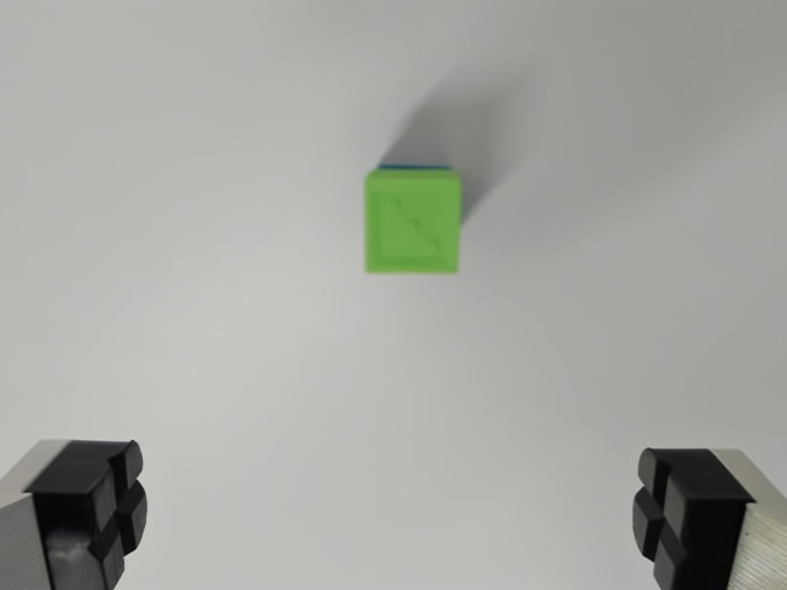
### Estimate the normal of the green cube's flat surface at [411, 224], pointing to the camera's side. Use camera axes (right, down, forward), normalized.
x=-0.02, y=0.27, z=-0.96

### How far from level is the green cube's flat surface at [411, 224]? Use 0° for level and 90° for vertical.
1 degree

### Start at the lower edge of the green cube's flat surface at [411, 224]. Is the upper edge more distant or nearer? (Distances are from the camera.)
nearer

